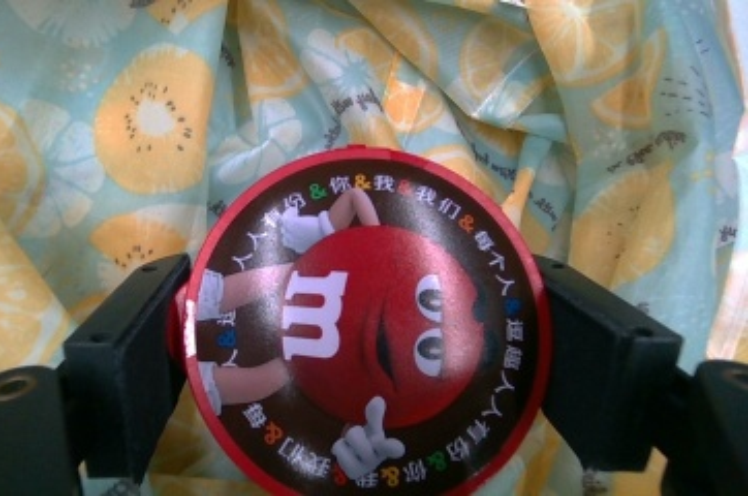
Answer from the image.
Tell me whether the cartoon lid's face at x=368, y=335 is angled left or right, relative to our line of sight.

Right.

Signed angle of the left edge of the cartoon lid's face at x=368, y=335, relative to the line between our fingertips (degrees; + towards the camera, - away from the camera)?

0

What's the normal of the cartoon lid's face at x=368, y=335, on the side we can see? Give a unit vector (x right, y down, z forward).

[0.15, -0.07, -0.99]

